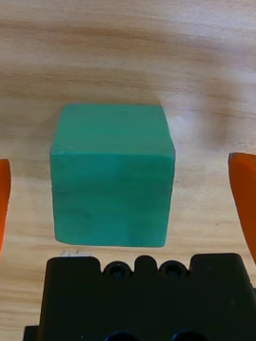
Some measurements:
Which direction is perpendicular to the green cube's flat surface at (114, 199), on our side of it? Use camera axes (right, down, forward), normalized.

(0.03, 0.53, -0.85)

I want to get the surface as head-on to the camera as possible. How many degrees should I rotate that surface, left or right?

0 degrees

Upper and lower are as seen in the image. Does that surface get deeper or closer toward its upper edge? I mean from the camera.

closer

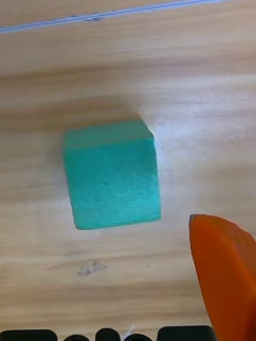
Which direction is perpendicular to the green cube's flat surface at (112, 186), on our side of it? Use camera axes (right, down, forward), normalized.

(0.09, 0.30, -0.95)

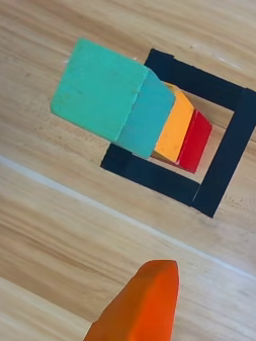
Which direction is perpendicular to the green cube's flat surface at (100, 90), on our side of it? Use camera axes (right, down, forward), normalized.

(-0.43, -0.15, -0.89)

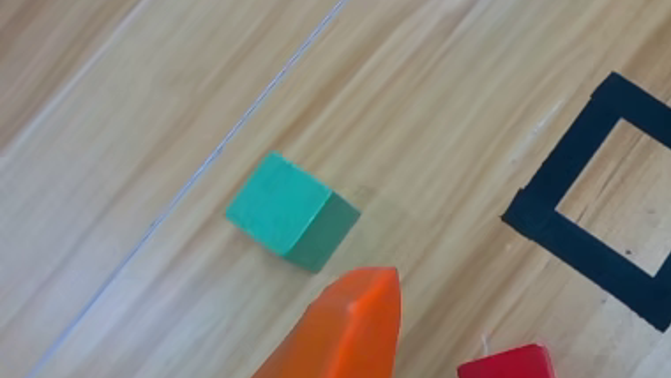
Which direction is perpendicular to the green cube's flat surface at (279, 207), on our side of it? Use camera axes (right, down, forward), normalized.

(-0.35, -0.29, -0.89)

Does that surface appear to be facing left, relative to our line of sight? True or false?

true

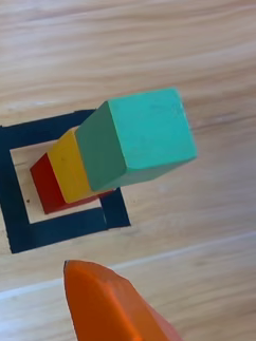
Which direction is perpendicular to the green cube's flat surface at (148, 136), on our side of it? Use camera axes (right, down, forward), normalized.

(0.49, -0.28, -0.83)

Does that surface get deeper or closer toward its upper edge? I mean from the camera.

deeper

